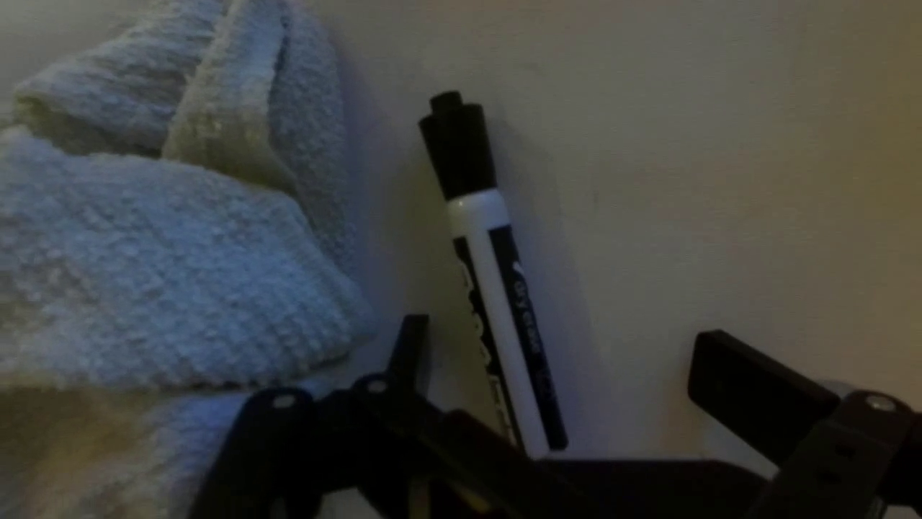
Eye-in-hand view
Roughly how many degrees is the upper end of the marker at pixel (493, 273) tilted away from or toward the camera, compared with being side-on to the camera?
toward the camera by 5 degrees
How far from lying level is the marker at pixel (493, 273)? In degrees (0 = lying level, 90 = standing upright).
0 degrees
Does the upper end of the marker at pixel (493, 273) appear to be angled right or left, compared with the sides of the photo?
left
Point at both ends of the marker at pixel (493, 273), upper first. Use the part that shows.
(445, 92) and (542, 457)
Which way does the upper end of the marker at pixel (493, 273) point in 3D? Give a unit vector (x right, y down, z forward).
(-0.26, -0.97, -0.03)
